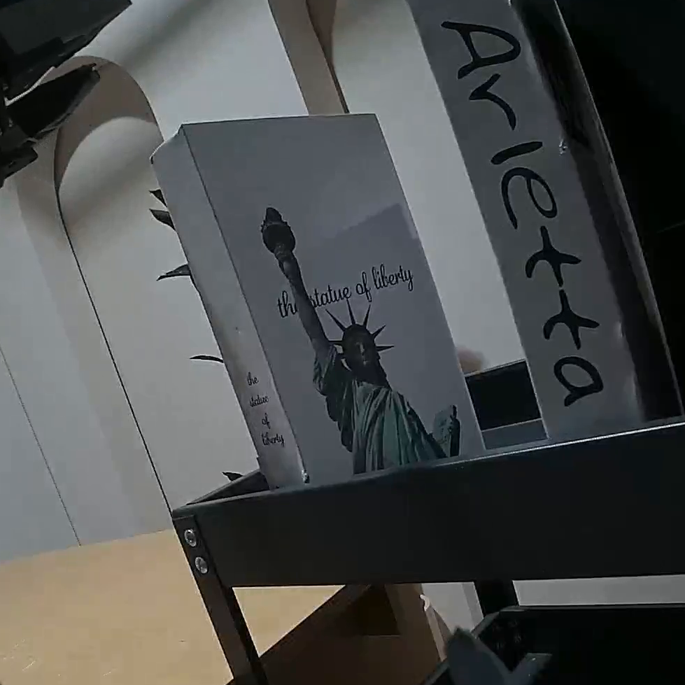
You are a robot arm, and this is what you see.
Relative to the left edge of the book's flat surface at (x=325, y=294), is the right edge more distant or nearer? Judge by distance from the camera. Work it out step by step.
Normal (right, down, forward): x=0.67, y=-0.23, z=-0.70
Result: More distant

